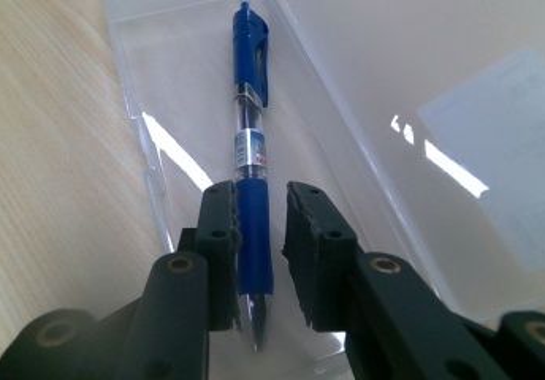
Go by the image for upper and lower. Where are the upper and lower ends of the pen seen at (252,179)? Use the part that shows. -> (247,2) and (257,350)
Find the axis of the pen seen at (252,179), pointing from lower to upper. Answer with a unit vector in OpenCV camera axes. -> x=-0.05, y=-0.92, z=0.39
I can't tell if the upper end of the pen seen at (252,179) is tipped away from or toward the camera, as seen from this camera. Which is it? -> away
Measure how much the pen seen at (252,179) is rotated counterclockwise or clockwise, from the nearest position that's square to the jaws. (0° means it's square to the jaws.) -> 0 degrees
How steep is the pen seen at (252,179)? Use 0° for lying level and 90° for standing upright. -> 1 degree
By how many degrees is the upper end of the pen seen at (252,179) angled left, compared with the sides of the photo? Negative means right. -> 2
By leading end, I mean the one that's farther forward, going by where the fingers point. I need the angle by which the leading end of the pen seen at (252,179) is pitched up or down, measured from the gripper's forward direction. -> 50 degrees up
